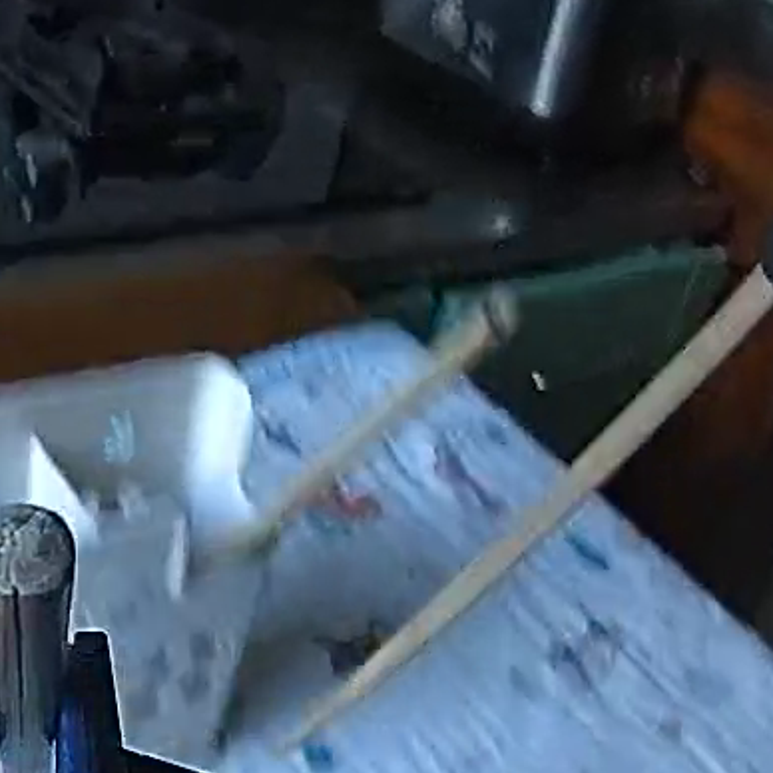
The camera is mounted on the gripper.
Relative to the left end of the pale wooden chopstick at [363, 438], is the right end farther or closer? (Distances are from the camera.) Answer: closer
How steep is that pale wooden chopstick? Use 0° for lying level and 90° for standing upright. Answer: 62 degrees
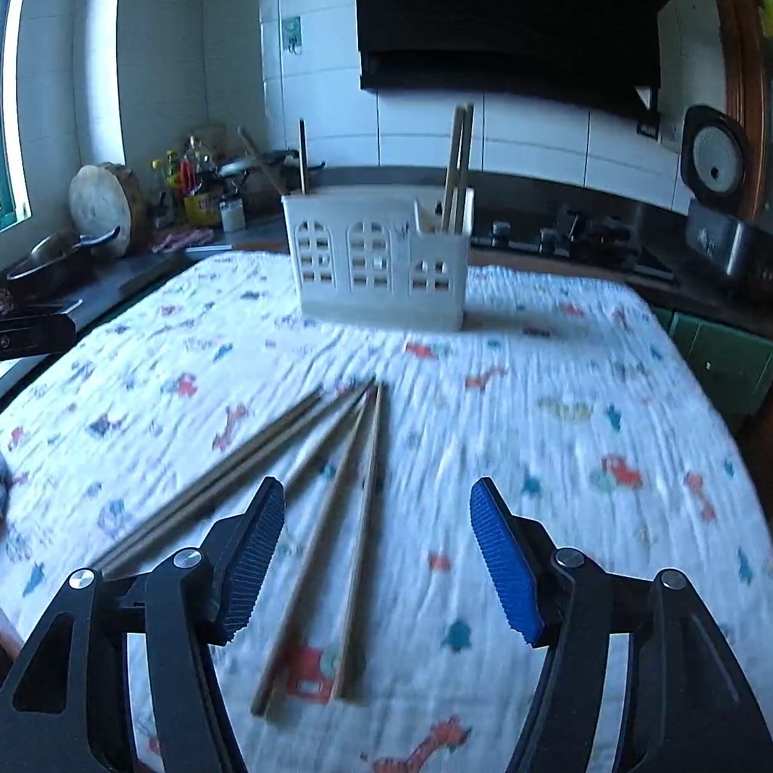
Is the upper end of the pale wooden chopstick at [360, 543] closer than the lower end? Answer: no
